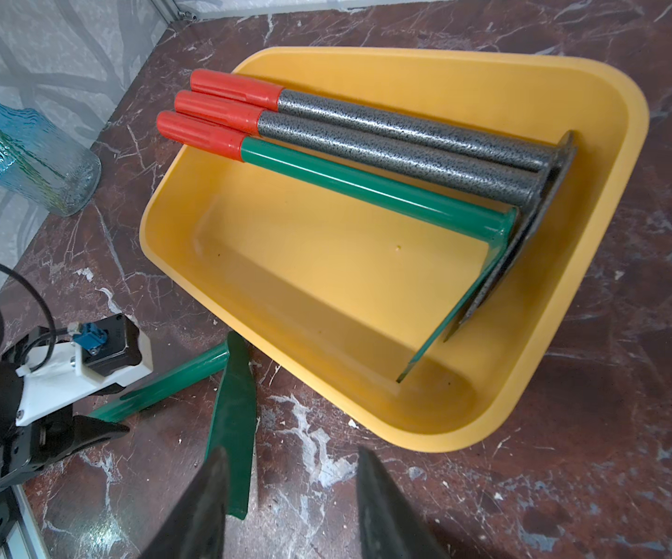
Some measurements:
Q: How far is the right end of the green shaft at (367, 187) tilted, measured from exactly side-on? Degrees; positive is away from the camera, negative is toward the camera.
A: -15
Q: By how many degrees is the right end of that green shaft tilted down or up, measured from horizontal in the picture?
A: down by 17°
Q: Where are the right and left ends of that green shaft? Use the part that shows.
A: (509, 231) and (241, 147)
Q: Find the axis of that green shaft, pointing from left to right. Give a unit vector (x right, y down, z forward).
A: (0.90, 0.37, -0.21)
